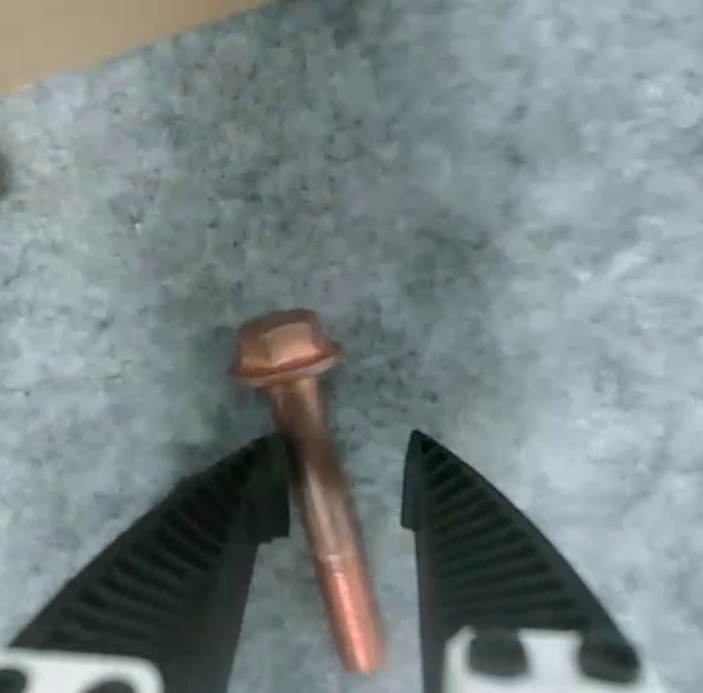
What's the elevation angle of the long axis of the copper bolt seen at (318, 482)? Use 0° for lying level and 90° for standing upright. 6°
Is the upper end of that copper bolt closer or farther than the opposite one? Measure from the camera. closer
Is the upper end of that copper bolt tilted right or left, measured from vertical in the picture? left
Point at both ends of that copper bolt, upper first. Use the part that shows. (275, 313) and (366, 674)
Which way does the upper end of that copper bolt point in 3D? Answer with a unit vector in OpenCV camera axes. (-0.21, -0.94, -0.28)
